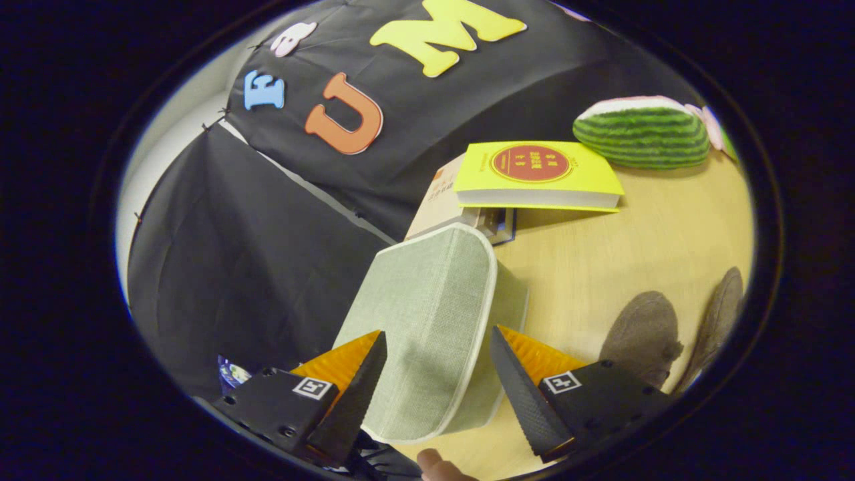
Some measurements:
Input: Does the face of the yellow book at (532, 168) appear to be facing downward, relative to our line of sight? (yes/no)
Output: no
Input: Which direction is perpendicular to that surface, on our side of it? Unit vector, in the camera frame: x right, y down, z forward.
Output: x=-0.36, y=-0.57, z=-0.74
